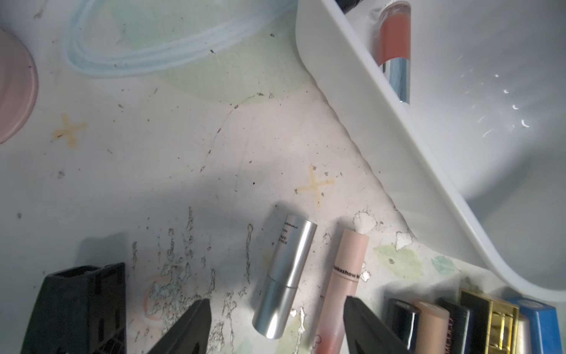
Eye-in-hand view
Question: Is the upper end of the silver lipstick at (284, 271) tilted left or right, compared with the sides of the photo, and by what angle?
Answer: Right by 17 deg

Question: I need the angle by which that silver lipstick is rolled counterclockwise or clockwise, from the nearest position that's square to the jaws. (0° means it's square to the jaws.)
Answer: Clockwise by 20 deg

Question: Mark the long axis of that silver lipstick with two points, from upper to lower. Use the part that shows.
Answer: (301, 217) and (264, 336)

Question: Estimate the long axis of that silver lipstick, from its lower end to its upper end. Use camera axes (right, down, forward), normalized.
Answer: [0.31, -0.95, 0.06]

